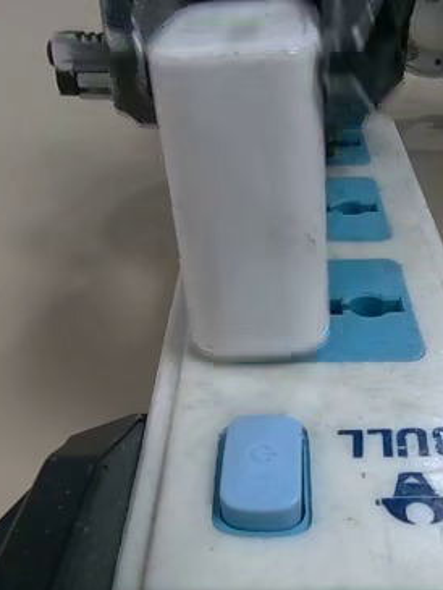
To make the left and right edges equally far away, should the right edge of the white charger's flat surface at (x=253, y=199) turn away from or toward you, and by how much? Turn it 1 degree away from me
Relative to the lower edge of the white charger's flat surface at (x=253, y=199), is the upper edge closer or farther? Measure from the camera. Closer
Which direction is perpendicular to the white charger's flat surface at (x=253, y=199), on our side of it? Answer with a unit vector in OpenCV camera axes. (-0.06, 0.53, -0.84)
